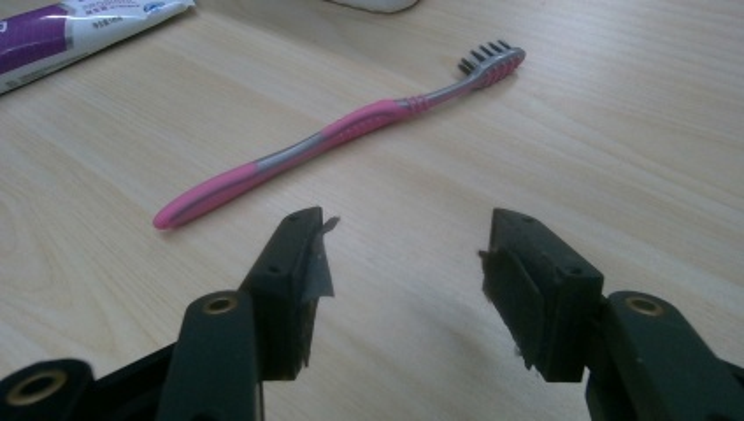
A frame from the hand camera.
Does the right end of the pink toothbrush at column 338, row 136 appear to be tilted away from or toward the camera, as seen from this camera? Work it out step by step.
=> Ends: right column 525, row 53; left column 151, row 220
Axis, left to right (right, down, forward): [0.89, -0.43, 0.16]
Result: away
